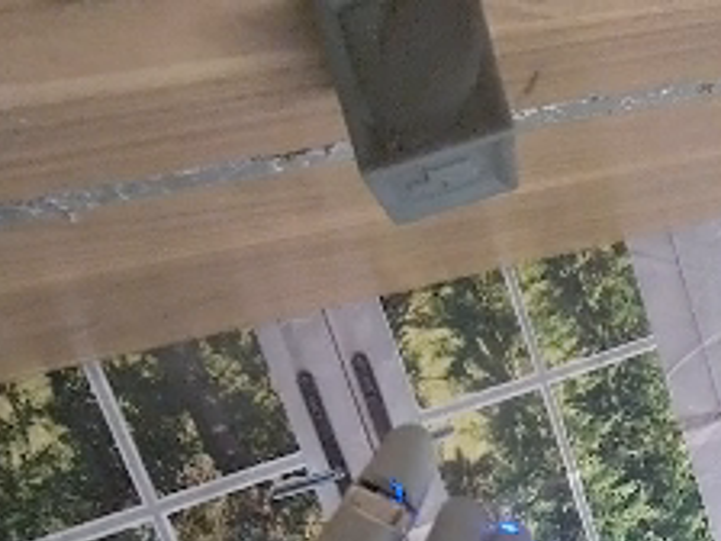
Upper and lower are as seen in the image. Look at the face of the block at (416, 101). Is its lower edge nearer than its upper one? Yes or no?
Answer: Yes.
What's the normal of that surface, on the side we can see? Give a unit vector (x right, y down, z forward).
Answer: (-0.22, -0.26, -0.94)
